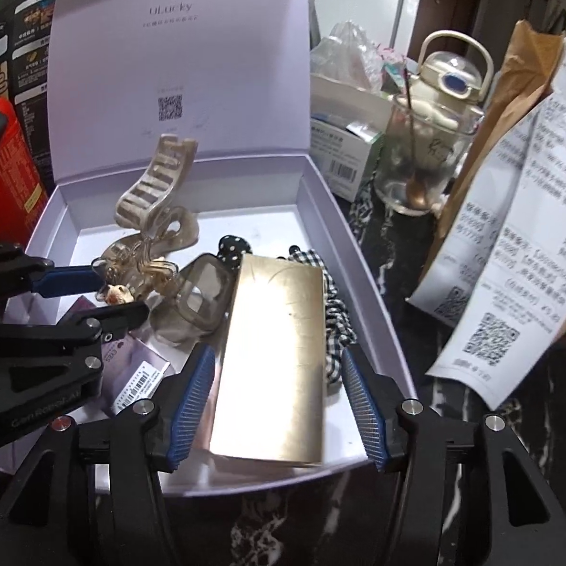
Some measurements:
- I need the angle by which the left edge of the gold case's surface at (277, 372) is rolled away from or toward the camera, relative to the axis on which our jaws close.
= Toward by 10 degrees
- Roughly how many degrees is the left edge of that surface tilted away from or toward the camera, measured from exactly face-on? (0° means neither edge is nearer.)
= Toward by 10 degrees
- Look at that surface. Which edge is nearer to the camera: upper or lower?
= Lower
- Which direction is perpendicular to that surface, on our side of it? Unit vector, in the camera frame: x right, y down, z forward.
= (0.19, -0.56, -0.81)
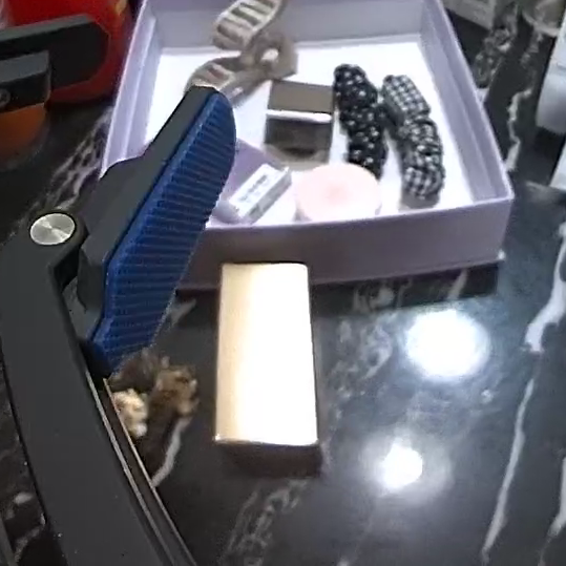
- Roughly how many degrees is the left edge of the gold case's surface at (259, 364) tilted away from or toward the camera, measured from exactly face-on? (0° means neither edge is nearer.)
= Away by 8 degrees
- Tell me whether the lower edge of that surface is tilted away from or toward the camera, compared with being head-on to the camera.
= Toward
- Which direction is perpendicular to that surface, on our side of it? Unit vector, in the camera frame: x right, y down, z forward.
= (-0.10, -0.50, -0.86)
